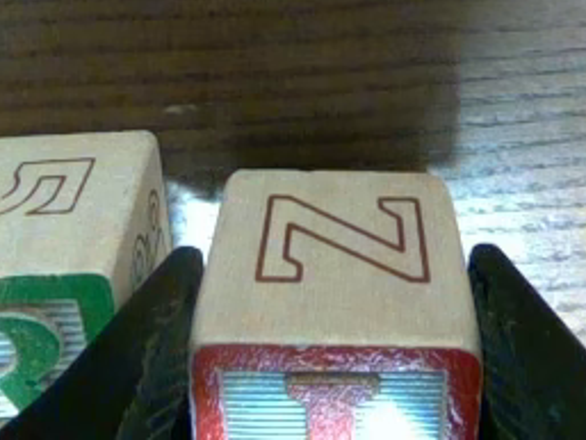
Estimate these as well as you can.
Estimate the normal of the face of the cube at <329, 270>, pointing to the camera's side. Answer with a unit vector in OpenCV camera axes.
[-0.03, -0.79, -0.61]
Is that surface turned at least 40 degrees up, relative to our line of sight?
Yes
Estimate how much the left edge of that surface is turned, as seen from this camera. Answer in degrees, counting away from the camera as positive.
0
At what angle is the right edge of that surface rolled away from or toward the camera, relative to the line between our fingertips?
Toward the camera by 1 degree
